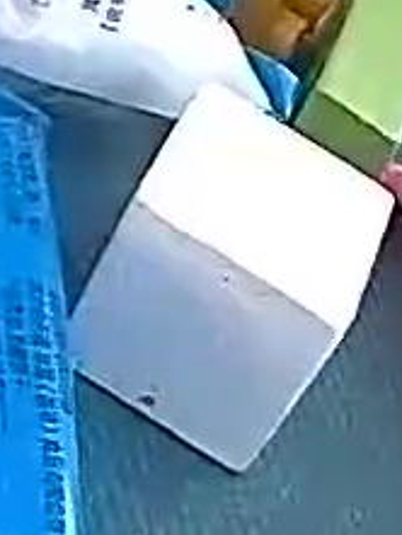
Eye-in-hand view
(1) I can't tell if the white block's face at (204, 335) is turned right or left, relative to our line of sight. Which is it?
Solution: left
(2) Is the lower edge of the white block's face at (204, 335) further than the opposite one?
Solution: yes
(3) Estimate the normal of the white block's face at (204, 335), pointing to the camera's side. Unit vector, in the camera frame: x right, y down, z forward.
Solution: (-0.30, 0.52, -0.80)
